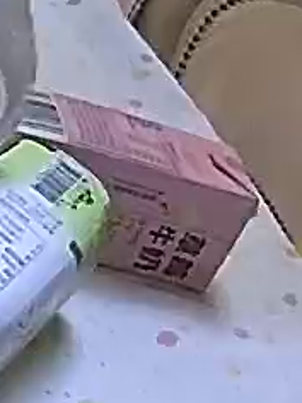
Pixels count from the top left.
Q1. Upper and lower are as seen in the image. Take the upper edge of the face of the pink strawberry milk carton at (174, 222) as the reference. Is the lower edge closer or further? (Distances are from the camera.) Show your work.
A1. Normal (right, down, forward): [0.47, 0.36, -0.81]
Result: further

